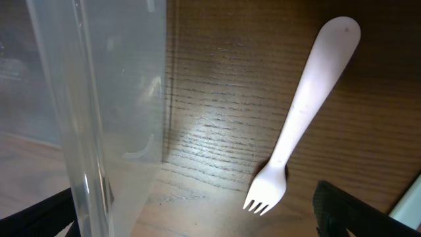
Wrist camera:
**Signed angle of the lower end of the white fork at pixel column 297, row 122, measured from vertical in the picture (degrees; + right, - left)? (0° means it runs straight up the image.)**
-25

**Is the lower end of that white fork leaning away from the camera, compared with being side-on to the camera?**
Yes.

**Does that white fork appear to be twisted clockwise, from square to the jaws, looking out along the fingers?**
Yes.

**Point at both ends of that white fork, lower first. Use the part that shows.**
column 254, row 214 and column 346, row 17

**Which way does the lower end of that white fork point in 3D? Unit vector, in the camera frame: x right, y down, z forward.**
(-0.23, 0.87, 0.44)

